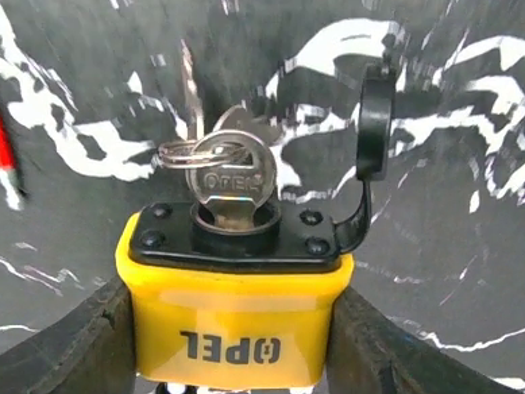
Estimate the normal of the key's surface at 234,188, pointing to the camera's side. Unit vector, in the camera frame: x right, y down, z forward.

(0.08, 0.28, -0.96)

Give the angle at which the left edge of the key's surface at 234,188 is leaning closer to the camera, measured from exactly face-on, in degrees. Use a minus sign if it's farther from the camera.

2

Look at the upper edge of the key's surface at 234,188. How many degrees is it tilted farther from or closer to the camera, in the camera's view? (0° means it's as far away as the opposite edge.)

closer by 15 degrees

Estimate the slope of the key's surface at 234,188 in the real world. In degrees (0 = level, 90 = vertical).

5 degrees

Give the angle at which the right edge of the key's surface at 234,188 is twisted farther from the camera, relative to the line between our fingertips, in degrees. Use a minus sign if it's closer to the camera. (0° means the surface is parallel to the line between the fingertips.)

3

